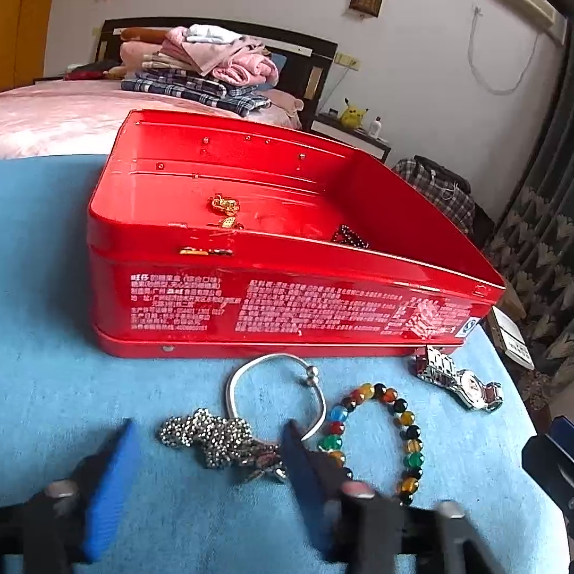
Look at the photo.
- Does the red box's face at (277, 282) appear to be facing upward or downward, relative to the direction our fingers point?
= down
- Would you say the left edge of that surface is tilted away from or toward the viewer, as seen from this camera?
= toward
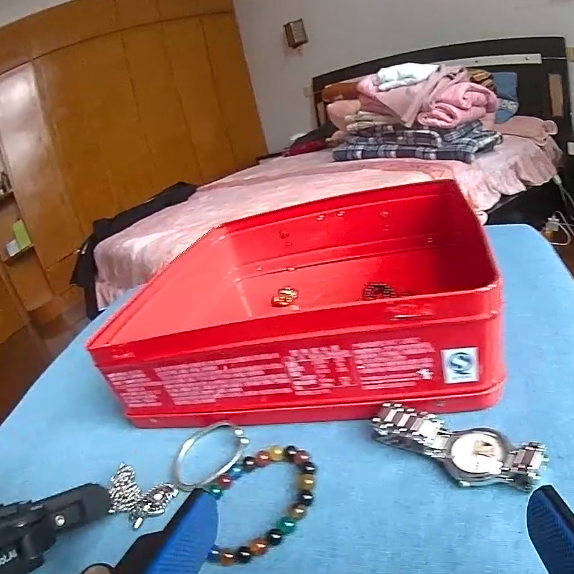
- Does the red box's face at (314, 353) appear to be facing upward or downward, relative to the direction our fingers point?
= down
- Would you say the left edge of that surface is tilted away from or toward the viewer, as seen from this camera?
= away
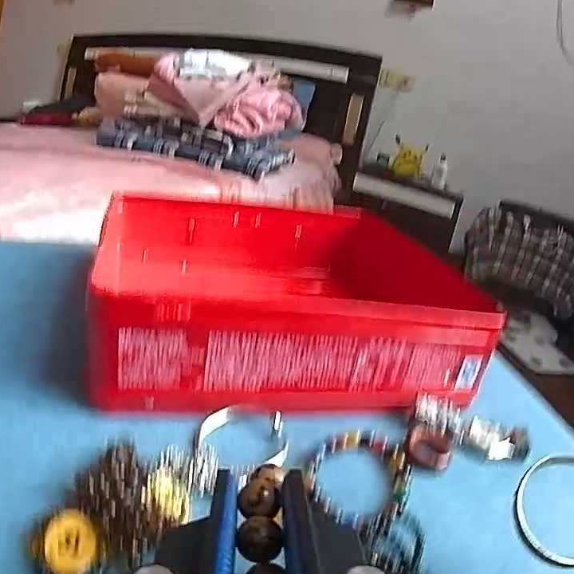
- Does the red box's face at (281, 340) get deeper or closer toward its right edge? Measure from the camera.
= deeper
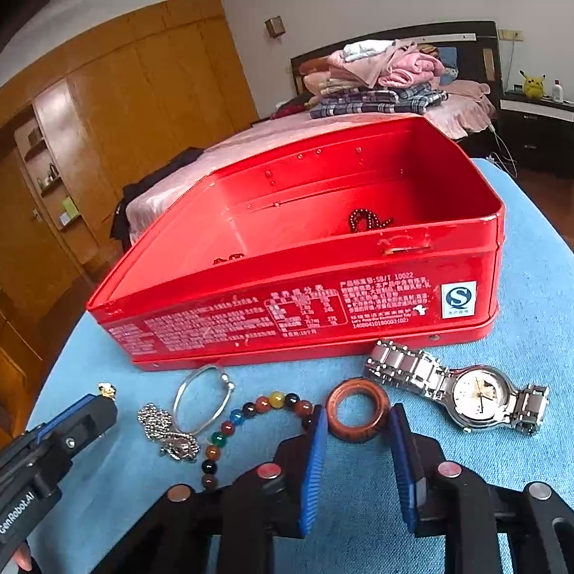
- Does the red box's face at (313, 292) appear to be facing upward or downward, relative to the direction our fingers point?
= down
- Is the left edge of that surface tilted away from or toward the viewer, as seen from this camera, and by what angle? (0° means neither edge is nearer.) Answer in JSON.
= {"direction": "away", "degrees": 11}
